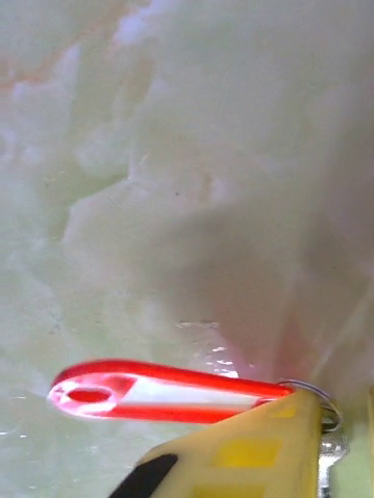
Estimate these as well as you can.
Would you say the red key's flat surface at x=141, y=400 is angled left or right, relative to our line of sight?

left

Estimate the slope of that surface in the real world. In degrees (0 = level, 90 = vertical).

21°

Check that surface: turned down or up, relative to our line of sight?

down

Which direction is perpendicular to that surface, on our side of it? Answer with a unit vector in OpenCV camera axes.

(-0.33, 0.56, -0.76)

